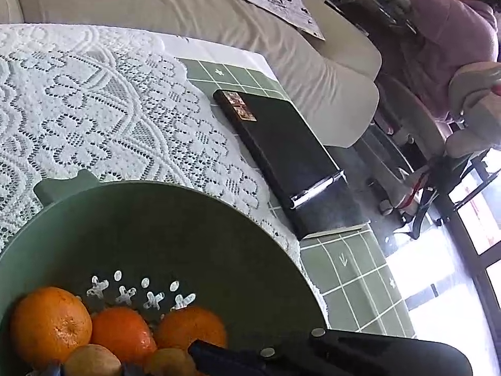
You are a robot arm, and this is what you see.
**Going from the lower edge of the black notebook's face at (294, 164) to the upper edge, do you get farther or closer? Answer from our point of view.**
farther

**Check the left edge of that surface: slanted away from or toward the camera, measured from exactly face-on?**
toward

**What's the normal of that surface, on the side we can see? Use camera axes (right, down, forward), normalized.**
[0.54, -0.59, -0.59]

